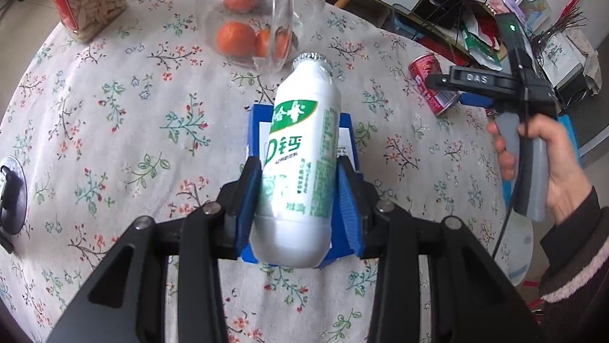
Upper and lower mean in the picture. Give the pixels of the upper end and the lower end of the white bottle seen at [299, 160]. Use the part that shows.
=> [312, 52] and [285, 266]
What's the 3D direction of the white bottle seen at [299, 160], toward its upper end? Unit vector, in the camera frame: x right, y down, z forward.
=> (0.11, -0.96, 0.26)
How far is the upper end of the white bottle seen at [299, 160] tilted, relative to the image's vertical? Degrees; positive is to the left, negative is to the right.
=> -7
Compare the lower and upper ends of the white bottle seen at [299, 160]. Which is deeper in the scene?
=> The upper end
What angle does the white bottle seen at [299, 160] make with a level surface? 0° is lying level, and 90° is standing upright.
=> 2°
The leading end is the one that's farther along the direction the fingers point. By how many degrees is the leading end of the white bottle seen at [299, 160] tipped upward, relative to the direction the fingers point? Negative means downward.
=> 44
